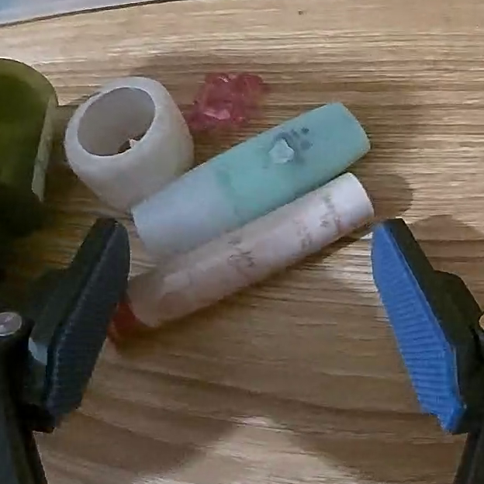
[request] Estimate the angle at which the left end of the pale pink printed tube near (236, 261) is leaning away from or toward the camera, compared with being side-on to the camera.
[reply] 4° away
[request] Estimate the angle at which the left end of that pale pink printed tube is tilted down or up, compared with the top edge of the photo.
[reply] 26° down
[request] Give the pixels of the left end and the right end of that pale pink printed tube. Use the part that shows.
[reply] (103, 321) and (366, 192)
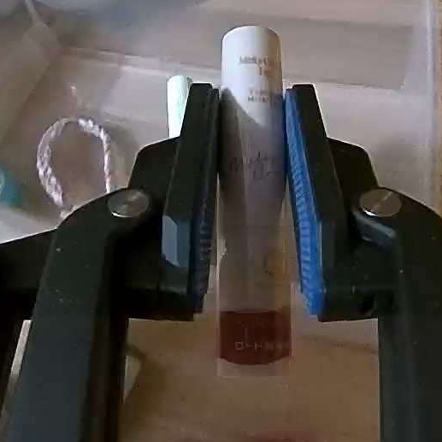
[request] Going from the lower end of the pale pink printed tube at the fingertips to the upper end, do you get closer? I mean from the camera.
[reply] no
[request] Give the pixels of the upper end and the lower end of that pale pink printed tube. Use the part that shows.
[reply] (250, 26) and (255, 372)
